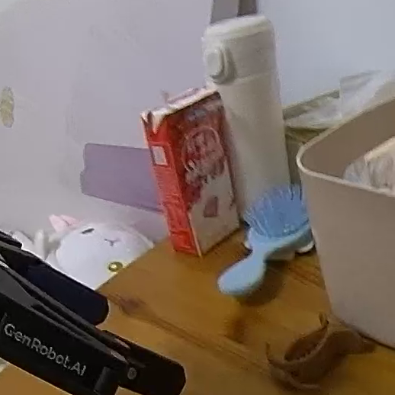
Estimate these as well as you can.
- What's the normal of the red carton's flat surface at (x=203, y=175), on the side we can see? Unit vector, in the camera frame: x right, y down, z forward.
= (0.62, 0.16, -0.77)
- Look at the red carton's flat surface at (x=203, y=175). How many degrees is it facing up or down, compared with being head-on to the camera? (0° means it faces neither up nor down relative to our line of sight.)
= 10° down.
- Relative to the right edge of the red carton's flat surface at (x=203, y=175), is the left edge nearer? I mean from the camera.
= Yep.
